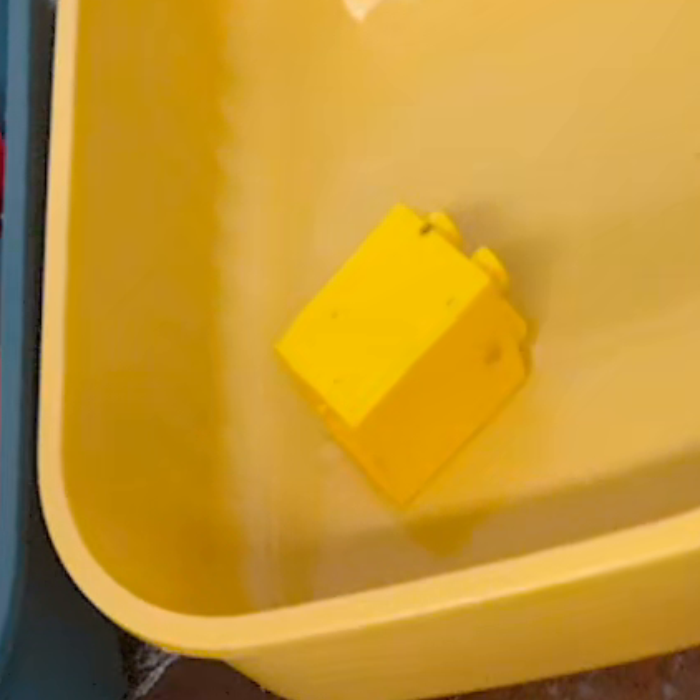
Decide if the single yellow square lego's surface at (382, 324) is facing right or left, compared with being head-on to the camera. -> left
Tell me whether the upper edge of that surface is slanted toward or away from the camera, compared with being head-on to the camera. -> away
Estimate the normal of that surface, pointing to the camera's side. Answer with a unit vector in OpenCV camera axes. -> x=-0.36, y=-0.53, z=-0.77
